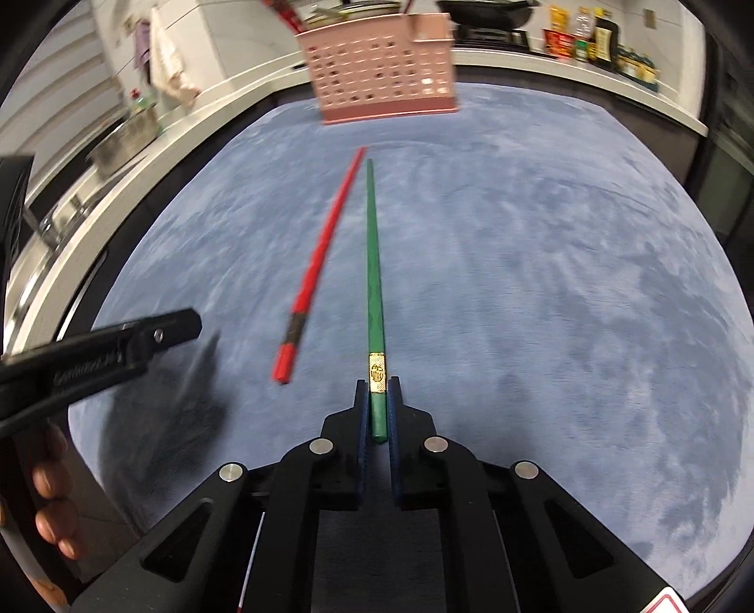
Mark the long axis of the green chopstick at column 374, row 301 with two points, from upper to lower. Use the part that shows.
column 369, row 159 and column 380, row 443
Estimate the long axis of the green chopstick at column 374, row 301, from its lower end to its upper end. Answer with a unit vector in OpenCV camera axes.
[-0.03, -0.80, 0.60]
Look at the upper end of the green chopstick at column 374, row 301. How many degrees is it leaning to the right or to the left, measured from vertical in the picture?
left by 2°
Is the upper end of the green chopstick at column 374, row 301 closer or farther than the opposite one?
farther
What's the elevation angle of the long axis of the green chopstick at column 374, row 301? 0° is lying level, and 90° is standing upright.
2°
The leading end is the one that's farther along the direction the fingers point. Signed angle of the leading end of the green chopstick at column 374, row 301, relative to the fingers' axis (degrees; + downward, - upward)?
-41
